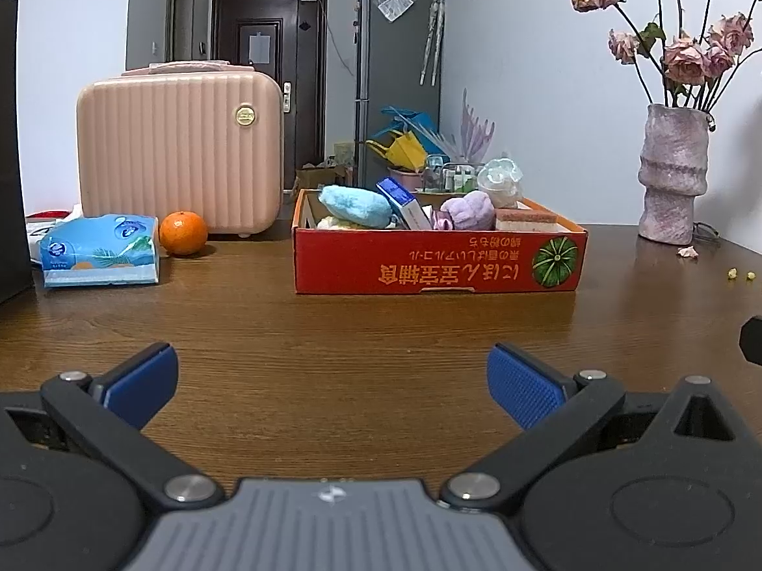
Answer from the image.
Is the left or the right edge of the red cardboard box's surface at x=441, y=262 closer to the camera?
left
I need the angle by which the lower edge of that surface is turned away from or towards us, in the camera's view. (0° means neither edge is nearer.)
22° away
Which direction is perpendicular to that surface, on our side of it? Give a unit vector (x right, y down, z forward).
[0.12, 0.40, -0.91]
